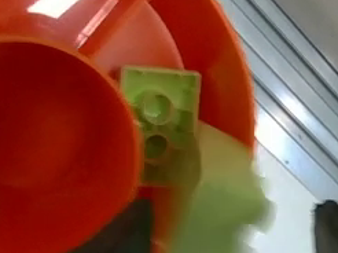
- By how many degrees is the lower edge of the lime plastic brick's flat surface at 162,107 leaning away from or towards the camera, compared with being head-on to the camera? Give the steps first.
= Normal (right, down, forward): [0.05, -0.07, -1.00]
Result: 6 deg towards
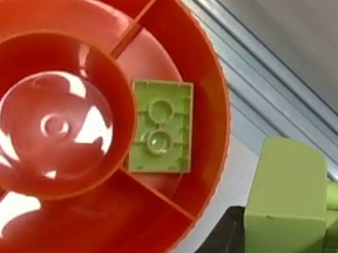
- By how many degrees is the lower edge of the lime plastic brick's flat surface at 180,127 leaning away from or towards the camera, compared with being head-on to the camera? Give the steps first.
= Normal (right, down, forward): [0.15, -0.08, -0.98]
Result: 4 deg towards
